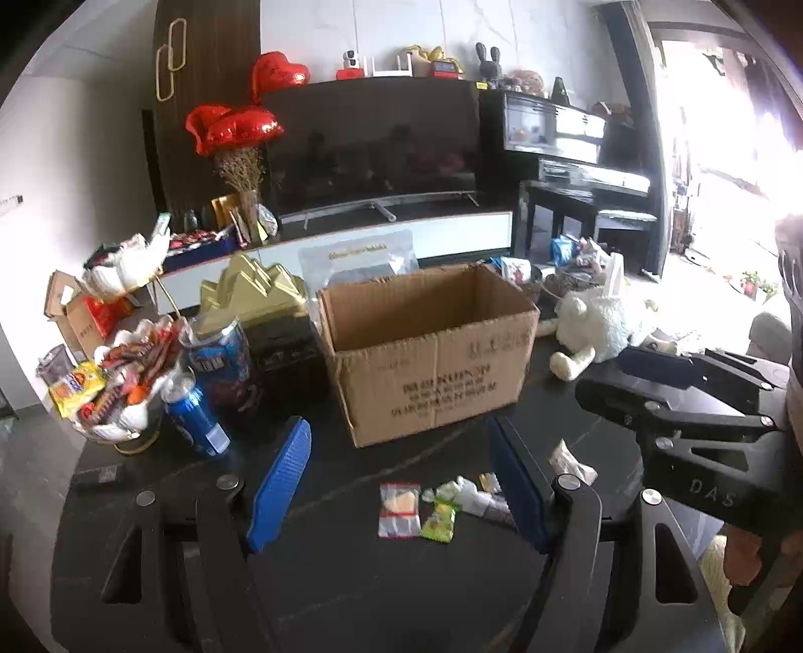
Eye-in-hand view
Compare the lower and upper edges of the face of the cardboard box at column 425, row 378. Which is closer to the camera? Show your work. Normal (right, down, forward): x=0.28, y=0.54, z=-0.80
Result: The upper edge
